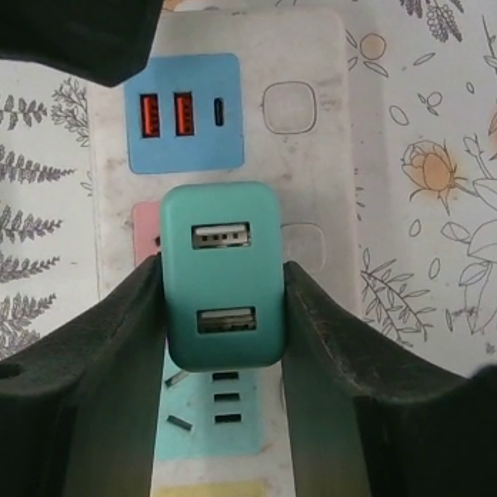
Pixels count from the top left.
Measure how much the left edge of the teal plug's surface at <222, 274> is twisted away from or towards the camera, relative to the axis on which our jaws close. 2 degrees towards the camera.
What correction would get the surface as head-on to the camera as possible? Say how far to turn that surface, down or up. Turn it 5 degrees up.
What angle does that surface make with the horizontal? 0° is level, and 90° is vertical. 3 degrees.
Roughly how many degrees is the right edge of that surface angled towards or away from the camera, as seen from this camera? 1 degree away from the camera.
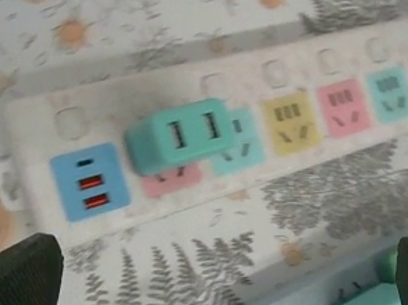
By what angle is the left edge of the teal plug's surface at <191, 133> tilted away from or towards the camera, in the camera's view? 21 degrees towards the camera.
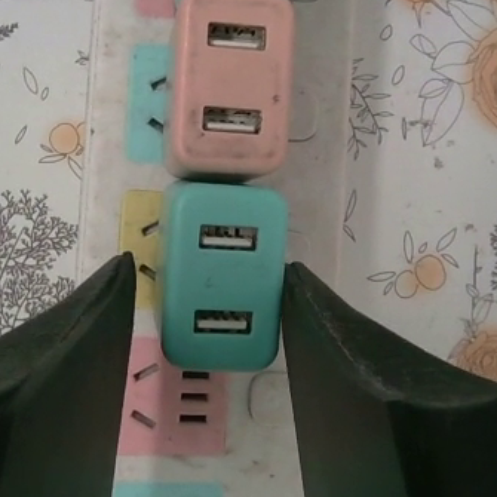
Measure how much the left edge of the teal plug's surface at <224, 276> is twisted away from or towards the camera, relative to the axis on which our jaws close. 7 degrees towards the camera.
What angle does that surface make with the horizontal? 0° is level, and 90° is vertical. 3 degrees.
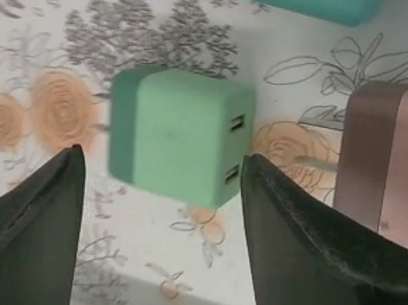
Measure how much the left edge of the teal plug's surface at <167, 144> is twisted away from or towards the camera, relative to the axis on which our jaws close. 31 degrees away from the camera.
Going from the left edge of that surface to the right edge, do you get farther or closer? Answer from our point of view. Closer.
